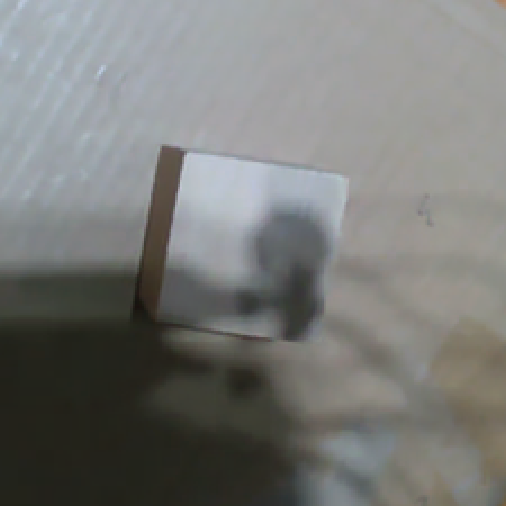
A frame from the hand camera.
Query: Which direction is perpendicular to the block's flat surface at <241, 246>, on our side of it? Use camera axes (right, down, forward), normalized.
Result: x=0.25, y=0.11, z=-0.96
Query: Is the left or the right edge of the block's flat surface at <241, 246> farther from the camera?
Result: The right edge.
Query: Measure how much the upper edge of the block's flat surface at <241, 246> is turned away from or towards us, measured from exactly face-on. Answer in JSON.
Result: {"direction": "towards", "degrees": 6}
